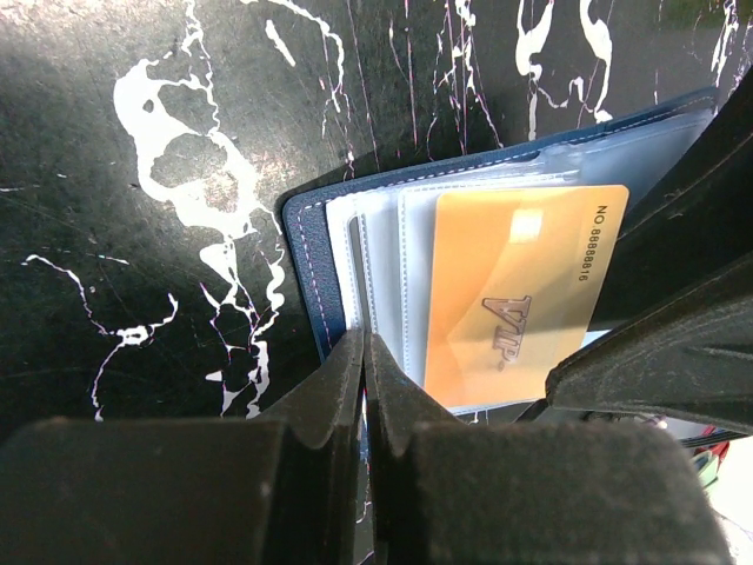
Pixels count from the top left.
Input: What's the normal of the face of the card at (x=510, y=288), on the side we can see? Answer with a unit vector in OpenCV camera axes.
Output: x=0.07, y=0.55, z=-0.83
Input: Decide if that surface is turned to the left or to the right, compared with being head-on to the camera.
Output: right
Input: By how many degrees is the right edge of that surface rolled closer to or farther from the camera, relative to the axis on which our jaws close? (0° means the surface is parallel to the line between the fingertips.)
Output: 3 degrees farther
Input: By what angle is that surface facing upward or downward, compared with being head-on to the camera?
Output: 36 degrees down
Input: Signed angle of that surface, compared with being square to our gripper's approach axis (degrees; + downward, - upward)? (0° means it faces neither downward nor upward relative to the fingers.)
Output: -16
